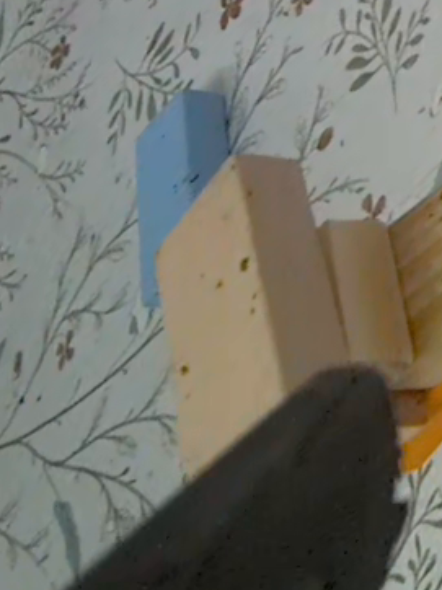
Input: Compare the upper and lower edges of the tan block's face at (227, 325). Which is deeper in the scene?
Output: the upper edge
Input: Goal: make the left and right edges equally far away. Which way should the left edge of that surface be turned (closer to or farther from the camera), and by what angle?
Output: turn it closer to the camera by 60°
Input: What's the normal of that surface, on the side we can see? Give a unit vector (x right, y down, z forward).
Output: [-0.87, -0.11, -0.49]
